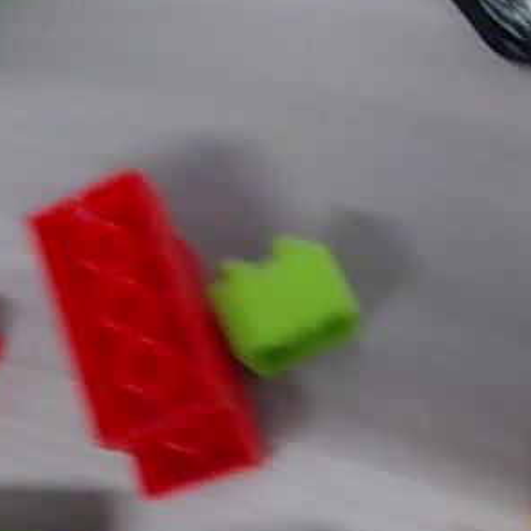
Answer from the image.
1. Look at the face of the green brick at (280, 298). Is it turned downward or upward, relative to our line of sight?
Upward
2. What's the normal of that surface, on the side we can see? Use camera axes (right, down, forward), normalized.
x=-0.16, y=-0.31, z=-0.94
